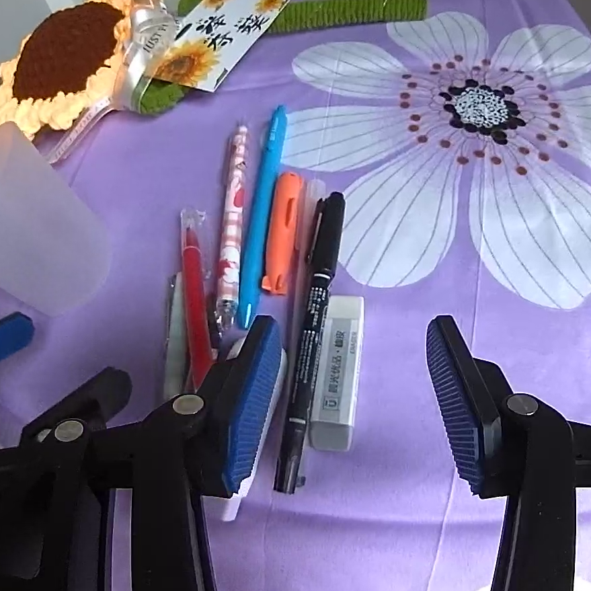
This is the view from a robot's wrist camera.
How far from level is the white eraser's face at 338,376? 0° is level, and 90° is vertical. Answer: 4°.
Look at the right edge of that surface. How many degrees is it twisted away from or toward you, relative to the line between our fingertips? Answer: Toward me by 5°.
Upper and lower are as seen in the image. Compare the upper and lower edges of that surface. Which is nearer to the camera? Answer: The lower edge.
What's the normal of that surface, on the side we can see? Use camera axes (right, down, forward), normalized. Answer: x=-0.20, y=-0.41, z=-0.89
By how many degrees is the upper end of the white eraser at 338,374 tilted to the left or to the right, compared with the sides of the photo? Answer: To the right by 7°.
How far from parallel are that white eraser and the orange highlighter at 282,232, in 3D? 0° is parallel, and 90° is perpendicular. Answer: 5°.
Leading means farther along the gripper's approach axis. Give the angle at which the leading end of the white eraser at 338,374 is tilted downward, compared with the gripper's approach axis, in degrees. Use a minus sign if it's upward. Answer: -42
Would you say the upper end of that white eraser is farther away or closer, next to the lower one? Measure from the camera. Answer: Farther away.
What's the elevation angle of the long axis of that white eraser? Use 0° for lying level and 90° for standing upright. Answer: 1°.
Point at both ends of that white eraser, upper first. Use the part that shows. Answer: 347,295 and 328,452
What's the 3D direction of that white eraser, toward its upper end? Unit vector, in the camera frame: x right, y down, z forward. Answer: x=0.16, y=-0.92, z=0.36
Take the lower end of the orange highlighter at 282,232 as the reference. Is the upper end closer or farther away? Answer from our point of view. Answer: Farther away.
